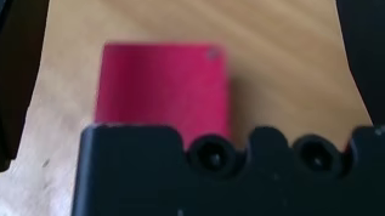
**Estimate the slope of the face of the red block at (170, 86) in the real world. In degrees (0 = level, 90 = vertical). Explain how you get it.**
Normal (right, down, forward): (-0.05, -0.19, -0.98)
Up: (-0.05, -0.20, -0.98)
Result: 1 degree

